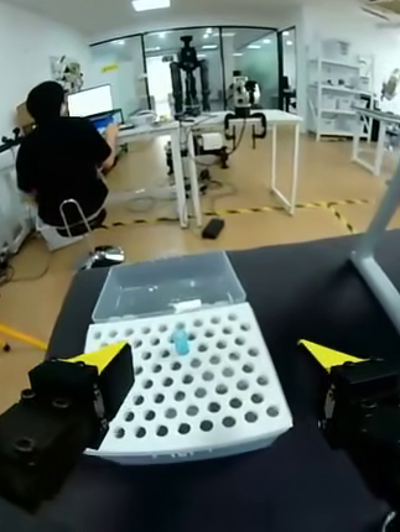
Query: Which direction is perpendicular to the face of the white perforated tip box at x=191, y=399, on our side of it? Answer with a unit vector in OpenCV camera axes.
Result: [-0.04, -0.76, -0.65]
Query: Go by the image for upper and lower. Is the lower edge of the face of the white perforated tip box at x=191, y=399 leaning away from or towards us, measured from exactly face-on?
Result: Towards.
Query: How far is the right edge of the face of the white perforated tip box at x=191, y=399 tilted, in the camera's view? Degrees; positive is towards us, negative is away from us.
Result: 5
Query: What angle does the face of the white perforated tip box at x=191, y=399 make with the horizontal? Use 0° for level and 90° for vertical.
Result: 3 degrees.
